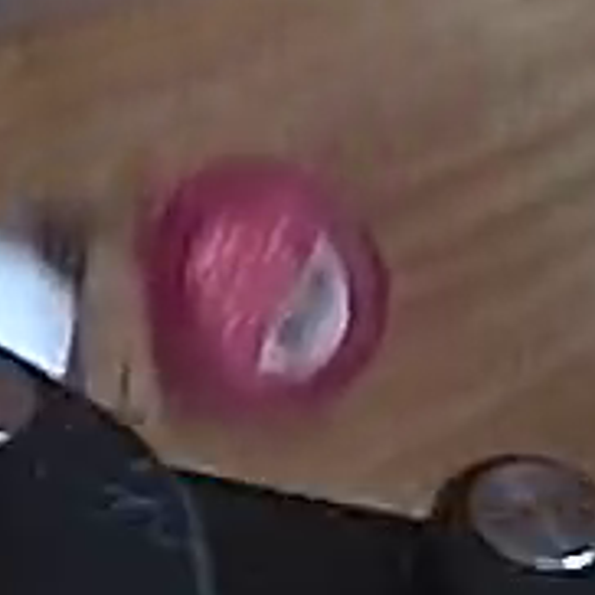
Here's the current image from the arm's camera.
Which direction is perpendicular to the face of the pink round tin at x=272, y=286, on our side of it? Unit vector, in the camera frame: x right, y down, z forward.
x=0.46, y=-0.45, z=-0.76

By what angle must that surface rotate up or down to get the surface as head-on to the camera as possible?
turn it down by 31°

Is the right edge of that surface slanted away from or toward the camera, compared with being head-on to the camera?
away

